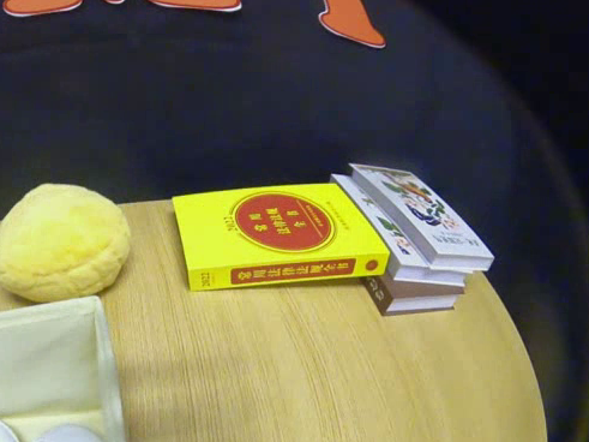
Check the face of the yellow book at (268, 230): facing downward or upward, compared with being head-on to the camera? Upward.
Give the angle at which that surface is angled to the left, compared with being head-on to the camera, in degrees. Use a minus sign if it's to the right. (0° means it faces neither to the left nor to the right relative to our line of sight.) -4
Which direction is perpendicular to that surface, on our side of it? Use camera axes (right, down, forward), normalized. (0.09, -0.80, -0.59)
